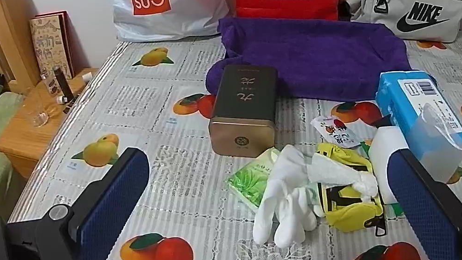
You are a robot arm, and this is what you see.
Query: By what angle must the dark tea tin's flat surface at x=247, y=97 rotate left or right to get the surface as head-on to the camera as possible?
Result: turn it 3° right
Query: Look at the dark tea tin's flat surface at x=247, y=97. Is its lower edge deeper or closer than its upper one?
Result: closer
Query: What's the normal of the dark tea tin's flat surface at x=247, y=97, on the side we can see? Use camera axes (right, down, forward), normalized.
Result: (-0.07, -0.65, -0.75)
